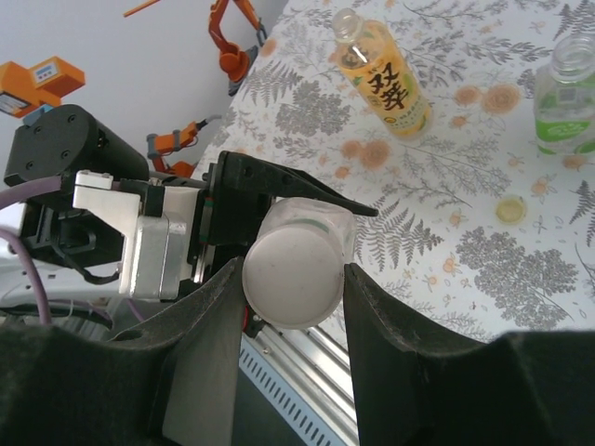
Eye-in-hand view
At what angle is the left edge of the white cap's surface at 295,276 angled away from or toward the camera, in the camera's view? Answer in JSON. {"direction": "away", "degrees": 3}
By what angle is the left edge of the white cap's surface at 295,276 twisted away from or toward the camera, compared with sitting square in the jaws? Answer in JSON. {"direction": "away", "degrees": 2}
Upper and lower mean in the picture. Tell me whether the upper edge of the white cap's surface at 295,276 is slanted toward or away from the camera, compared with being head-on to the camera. toward
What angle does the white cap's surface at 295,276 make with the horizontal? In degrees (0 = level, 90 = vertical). 37 deg
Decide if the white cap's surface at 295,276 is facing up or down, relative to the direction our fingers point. up
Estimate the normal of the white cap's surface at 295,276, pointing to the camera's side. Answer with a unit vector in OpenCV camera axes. (-0.05, 0.08, -1.00)
